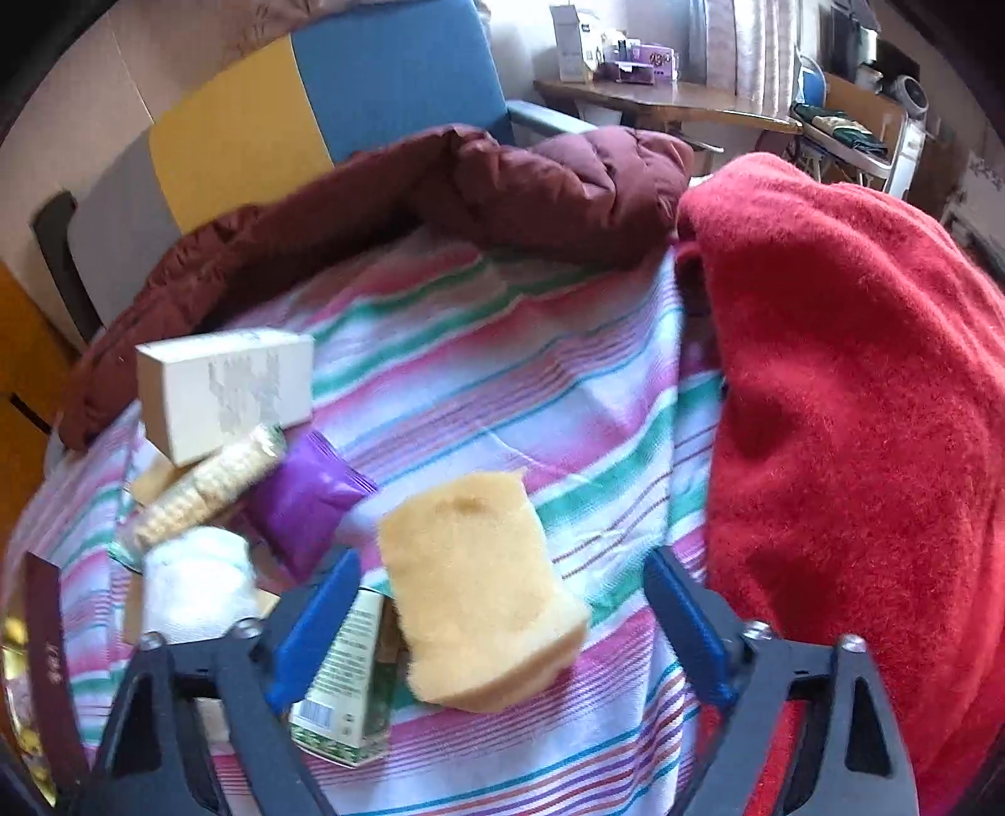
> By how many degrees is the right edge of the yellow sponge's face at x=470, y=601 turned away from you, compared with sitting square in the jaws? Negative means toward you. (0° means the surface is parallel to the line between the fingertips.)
-14
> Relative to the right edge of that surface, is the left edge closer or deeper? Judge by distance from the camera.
deeper
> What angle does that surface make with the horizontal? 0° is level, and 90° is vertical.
6 degrees
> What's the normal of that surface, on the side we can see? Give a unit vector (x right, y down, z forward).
(-0.23, -0.51, -0.83)
